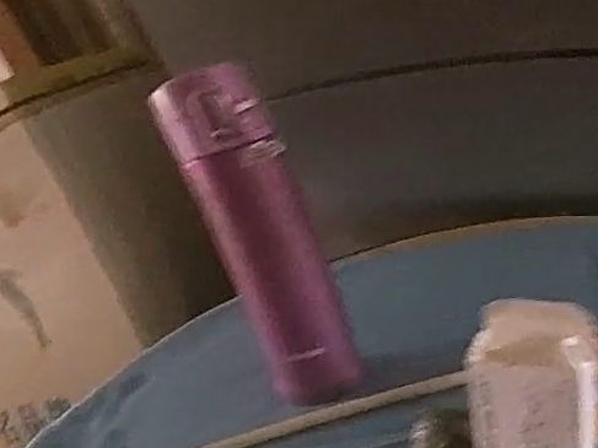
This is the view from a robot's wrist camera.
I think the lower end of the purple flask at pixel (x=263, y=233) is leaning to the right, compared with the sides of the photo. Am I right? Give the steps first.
Ends: lower (x=320, y=403); upper (x=191, y=71)
Result: Yep.
